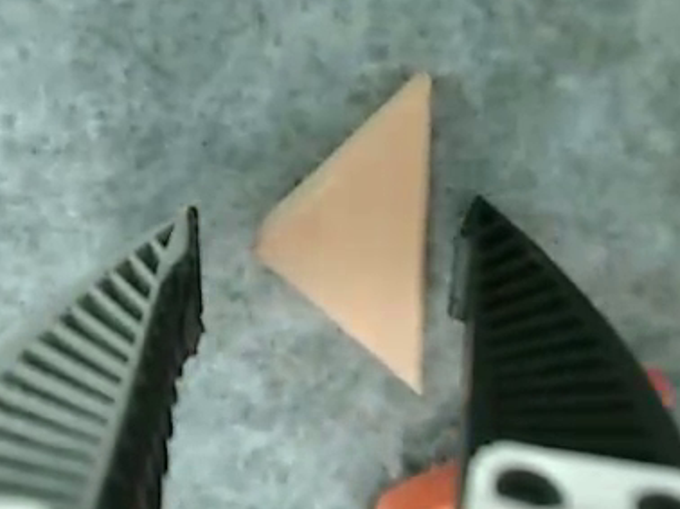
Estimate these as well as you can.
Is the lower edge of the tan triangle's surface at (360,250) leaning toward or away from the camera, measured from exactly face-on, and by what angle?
away by 27°
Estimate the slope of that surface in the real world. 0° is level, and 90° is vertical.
3°
